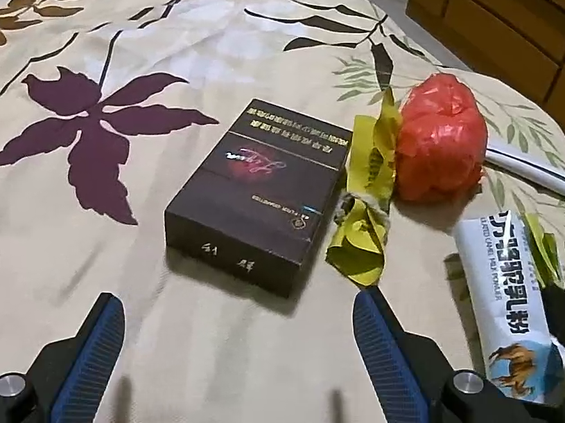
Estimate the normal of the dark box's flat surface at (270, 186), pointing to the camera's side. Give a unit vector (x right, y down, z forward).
(0.15, -0.66, -0.74)
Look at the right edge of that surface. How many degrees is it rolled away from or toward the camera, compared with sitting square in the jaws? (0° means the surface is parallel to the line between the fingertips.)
3 degrees away from the camera
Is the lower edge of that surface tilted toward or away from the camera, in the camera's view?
toward the camera
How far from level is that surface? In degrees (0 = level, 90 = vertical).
0 degrees
